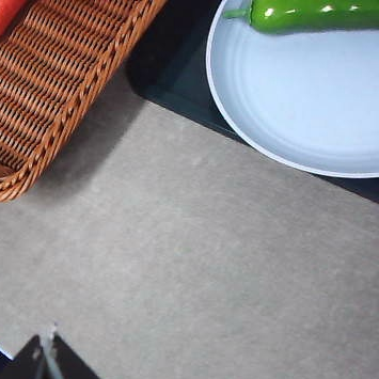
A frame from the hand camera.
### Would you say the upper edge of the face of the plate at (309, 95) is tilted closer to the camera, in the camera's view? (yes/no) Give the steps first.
Normal (right, down, forward): (-0.09, -0.32, -0.94)
Result: No.

